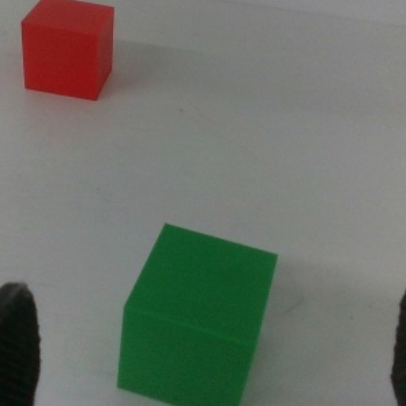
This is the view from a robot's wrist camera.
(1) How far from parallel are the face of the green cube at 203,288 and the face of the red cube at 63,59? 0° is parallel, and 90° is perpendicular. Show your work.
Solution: Normal (right, down, forward): x=0.13, y=-0.74, z=-0.66
Other normal: x=-0.11, y=0.66, z=-0.74
Result: 89 deg
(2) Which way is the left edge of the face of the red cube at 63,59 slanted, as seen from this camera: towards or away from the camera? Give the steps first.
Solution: Normal (right, down, forward): x=-0.11, y=0.66, z=-0.74
Result: away
